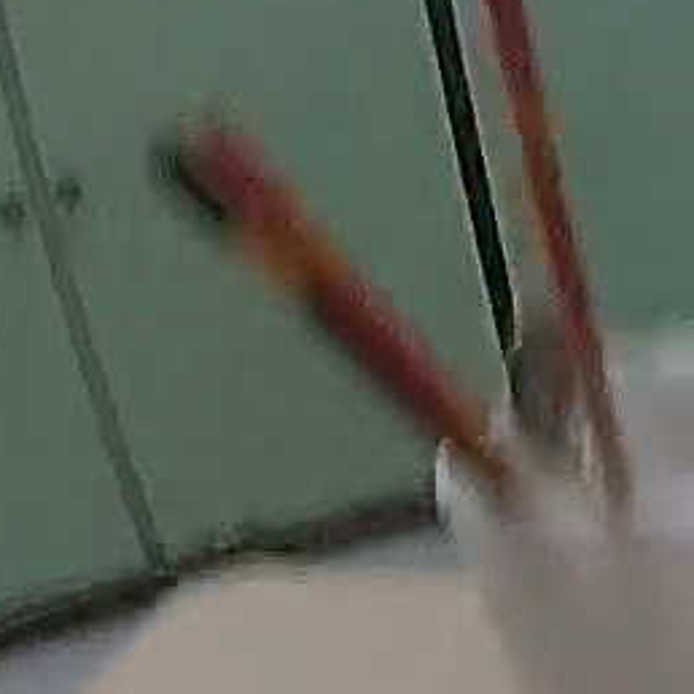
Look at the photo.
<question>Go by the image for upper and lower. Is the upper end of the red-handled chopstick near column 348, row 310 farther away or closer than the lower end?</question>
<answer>Closer</answer>
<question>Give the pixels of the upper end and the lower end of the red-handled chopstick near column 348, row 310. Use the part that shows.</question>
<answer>column 176, row 125 and column 524, row 494</answer>
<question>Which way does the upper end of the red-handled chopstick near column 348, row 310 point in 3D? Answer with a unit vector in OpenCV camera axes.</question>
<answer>[-0.63, -0.63, -0.45]</answer>
